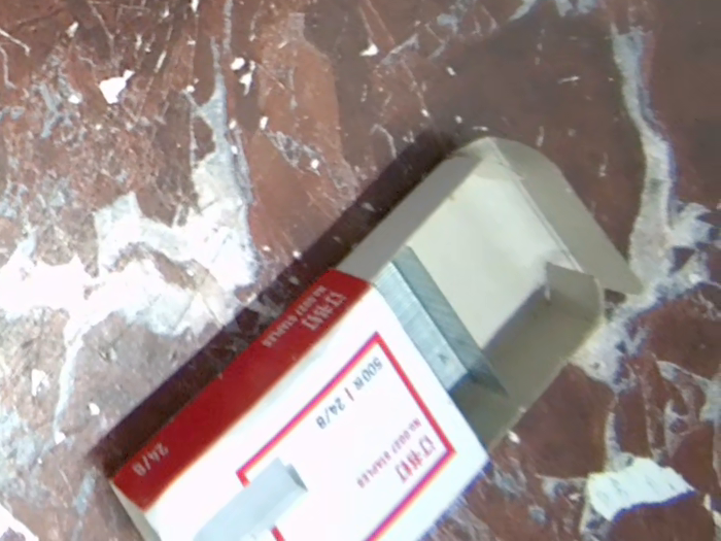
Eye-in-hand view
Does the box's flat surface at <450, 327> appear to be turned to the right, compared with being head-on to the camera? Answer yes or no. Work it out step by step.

Normal (right, down, forward): (0.75, 0.13, -0.65)
Result: yes

